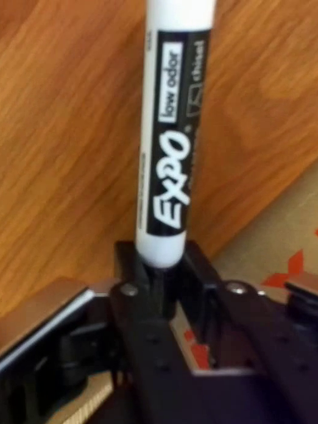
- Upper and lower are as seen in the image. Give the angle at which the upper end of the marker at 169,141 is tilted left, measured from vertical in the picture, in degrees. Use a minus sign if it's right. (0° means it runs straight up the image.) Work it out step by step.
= Ends: upper 179,0; lower 160,268
Result: -4
